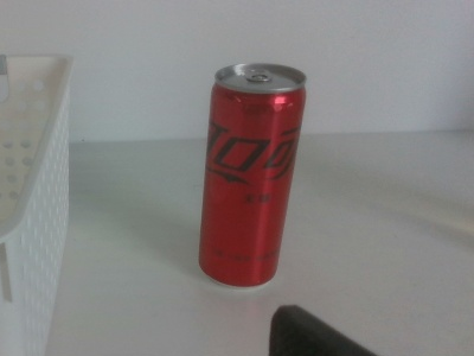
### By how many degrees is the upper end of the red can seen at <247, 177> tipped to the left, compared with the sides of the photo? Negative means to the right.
-6

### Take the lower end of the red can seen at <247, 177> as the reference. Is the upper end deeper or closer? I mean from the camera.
closer

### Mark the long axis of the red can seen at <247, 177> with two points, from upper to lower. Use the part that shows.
<260, 63> and <235, 286>

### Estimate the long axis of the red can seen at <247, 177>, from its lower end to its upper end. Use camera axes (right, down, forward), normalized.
(0.07, -0.84, -0.54)

